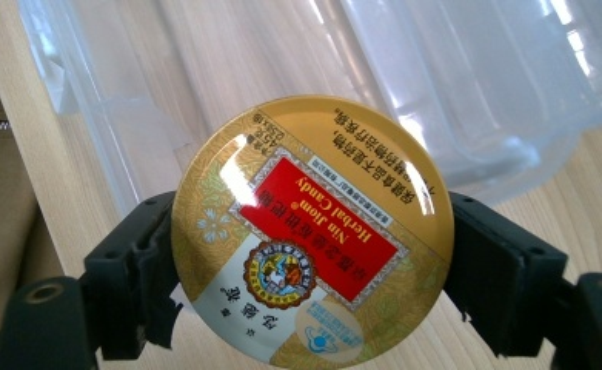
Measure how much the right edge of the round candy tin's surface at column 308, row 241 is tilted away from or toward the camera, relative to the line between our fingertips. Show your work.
Normal (right, down, forward): x=0.03, y=0.12, z=-0.99
Line between the fingertips: x=1.00, y=0.01, z=0.08
Result: 3° toward
